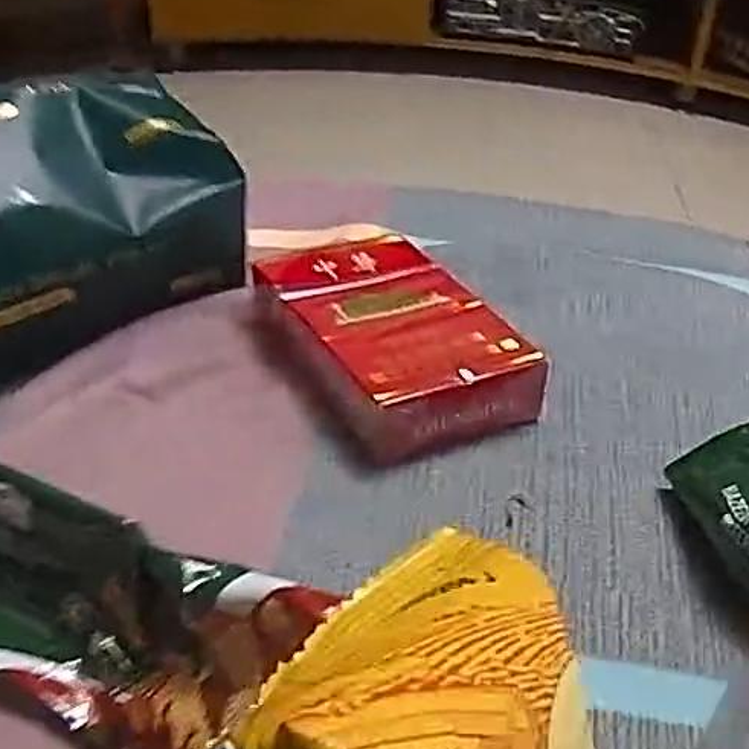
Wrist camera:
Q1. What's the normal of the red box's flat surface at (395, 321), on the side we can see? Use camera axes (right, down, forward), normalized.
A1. (0.03, -0.80, -0.59)

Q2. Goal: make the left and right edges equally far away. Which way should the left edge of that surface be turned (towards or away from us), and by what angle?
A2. turn it away from us by 5 degrees

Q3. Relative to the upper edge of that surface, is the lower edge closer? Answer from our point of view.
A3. yes

